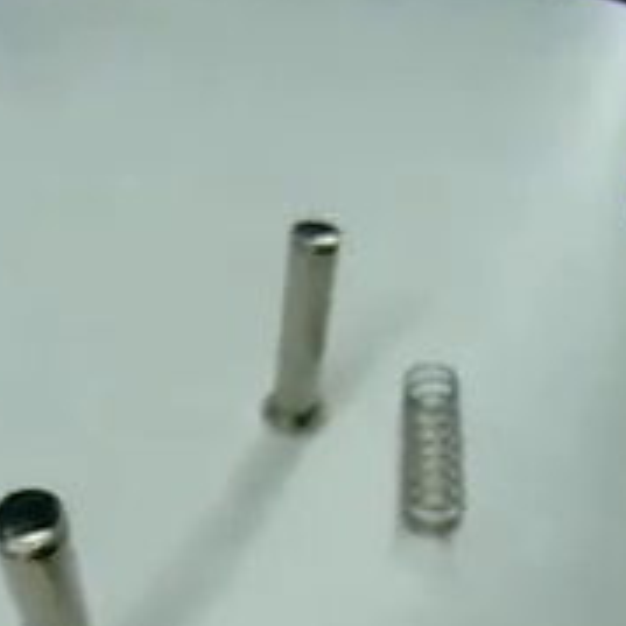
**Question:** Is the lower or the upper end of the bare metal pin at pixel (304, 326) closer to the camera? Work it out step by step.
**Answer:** Ends: lower (292, 432); upper (315, 221)
Axis, upper to lower (right, down, forward): [-0.10, 0.82, 0.57]
Result: upper

